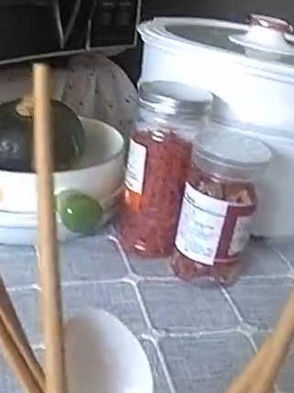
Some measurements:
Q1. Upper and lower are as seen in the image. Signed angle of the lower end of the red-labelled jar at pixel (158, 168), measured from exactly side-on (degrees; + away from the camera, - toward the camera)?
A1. 21

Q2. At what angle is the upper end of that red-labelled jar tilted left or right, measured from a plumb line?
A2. 4° right

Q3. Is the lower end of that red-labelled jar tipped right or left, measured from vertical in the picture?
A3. left

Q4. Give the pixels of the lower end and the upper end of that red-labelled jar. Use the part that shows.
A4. (140, 255) and (178, 82)

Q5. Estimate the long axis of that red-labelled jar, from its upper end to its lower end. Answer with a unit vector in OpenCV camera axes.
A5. x=-0.18, y=0.90, z=0.40

